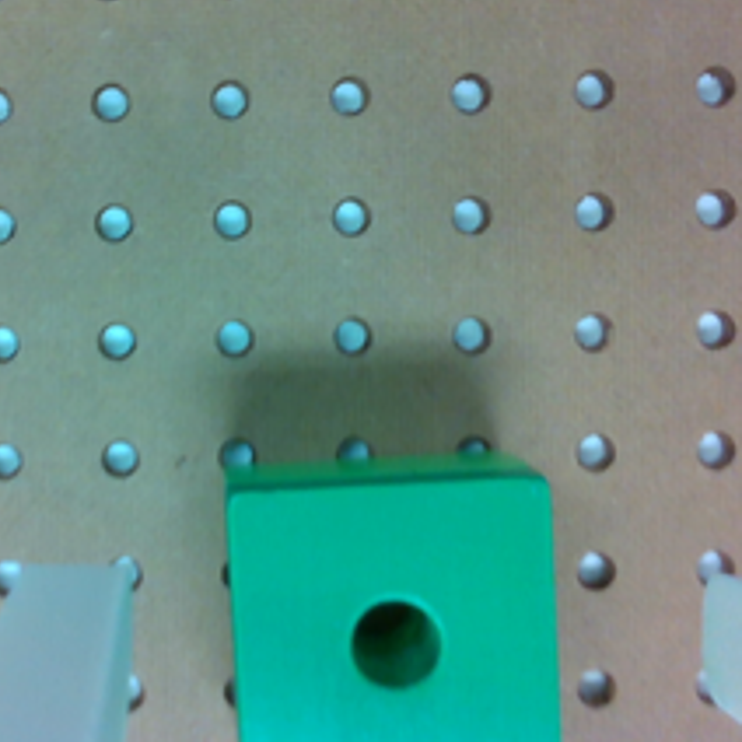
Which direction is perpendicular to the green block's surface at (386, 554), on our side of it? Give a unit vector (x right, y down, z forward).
(0.16, 0.07, -0.99)
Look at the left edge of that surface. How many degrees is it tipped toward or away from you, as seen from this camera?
10 degrees toward
